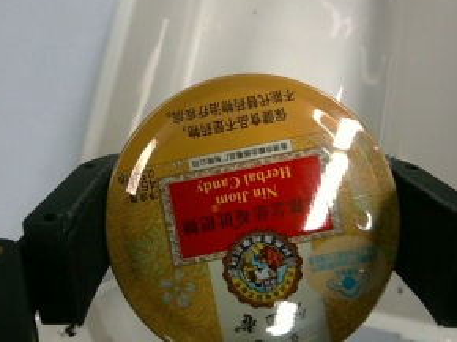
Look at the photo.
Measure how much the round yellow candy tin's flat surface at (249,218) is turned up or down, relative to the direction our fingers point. Up by 18 degrees.
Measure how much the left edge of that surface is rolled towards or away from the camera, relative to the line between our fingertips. 0 degrees.
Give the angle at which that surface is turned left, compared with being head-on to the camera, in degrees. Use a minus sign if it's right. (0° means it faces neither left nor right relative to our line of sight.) -6
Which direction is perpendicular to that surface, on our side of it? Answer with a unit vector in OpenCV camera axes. (0.05, 0.04, -1.00)
